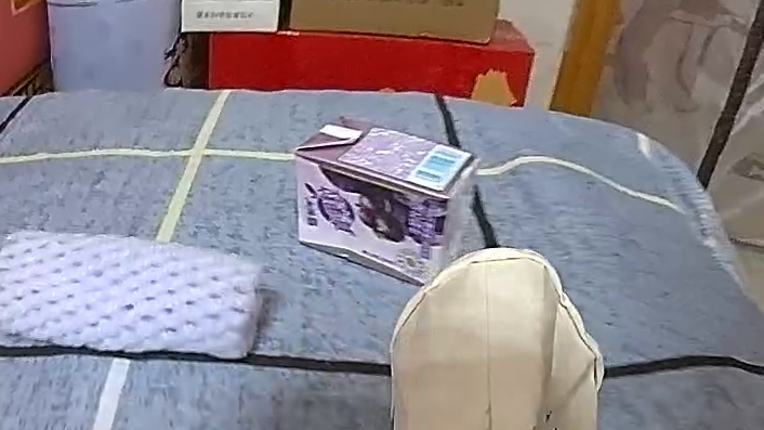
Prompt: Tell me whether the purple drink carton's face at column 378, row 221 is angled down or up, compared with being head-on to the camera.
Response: Down

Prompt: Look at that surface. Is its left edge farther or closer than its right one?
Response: Farther

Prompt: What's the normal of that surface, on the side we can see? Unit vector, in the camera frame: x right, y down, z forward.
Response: x=-0.47, y=0.53, z=-0.71

